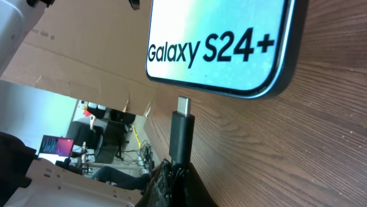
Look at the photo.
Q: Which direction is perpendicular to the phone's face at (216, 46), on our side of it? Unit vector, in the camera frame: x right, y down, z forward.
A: (-0.79, -0.07, -0.61)
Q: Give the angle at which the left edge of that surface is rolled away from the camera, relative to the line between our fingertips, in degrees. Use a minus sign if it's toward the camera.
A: 52
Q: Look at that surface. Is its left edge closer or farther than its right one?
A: farther
